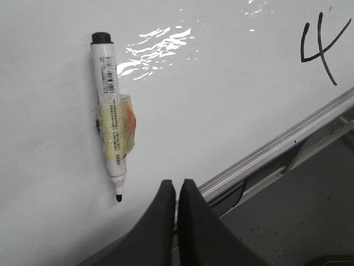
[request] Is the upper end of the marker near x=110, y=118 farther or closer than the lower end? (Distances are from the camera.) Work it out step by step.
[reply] Ends: upper x=100, y=32; lower x=119, y=201
Axis, lower to upper (right, down, forward): [-0.04, -0.95, -0.31]
Result: Closer
